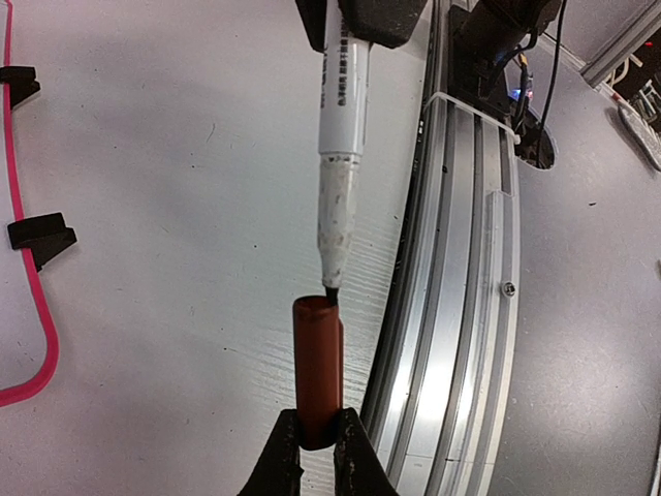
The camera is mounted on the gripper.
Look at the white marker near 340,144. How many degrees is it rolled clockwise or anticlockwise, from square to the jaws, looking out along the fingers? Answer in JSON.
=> {"direction": "clockwise", "degrees": 4}
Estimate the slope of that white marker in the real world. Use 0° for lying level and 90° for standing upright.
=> 33 degrees
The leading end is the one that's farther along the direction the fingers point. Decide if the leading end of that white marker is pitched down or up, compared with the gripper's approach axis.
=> Up
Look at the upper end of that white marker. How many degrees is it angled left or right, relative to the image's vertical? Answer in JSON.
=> {"direction": "right", "degrees": 3}
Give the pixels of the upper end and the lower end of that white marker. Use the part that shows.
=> 348,1 and 331,288
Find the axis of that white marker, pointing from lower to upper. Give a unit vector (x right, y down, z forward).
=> [0.06, -0.98, -0.20]
